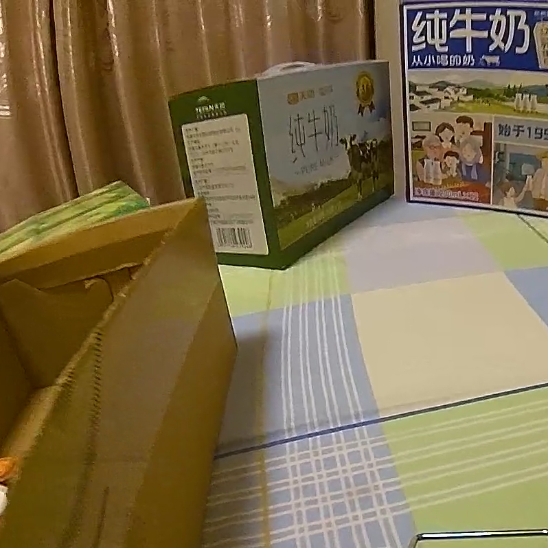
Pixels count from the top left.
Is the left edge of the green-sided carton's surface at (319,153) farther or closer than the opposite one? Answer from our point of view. closer
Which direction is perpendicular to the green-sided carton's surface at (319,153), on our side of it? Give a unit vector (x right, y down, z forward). x=0.79, y=0.09, z=-0.61
